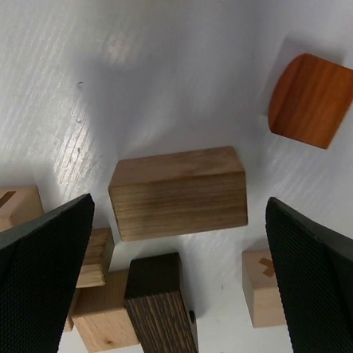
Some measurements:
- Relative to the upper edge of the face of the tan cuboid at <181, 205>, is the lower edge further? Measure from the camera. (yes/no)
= Yes.
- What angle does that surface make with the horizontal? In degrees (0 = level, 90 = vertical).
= 1 degree.
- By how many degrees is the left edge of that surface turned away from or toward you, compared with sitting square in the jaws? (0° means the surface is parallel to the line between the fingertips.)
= 3 degrees toward.
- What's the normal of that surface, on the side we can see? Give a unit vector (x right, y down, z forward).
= [0.01, 0.43, -0.90]
